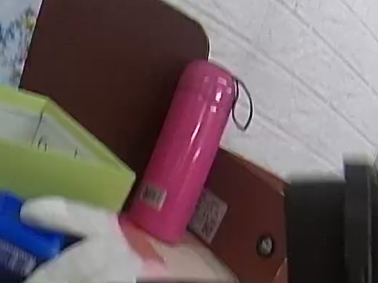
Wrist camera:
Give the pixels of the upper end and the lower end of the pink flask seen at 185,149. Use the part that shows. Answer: 213,63 and 151,235
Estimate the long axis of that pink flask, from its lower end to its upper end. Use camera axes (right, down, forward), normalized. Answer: (0.38, -0.92, 0.11)
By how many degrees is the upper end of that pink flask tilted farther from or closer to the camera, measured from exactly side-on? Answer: farther by 5°
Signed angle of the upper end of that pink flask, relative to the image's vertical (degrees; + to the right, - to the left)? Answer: 20
